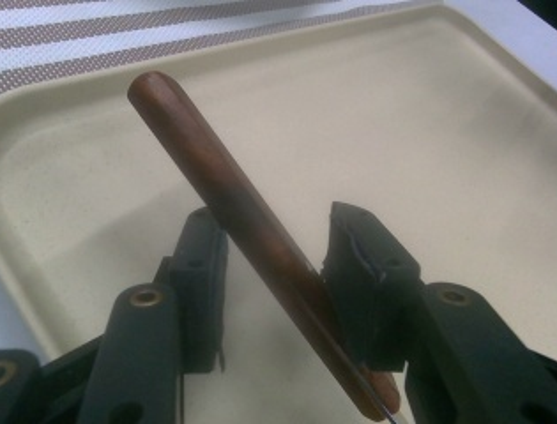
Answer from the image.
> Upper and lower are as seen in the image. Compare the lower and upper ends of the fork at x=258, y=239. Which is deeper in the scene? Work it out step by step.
Ends: upper x=144, y=72; lower x=383, y=420
Axis, lower to upper (right, down, forward): (-0.54, -0.81, -0.23)
Result: Lower
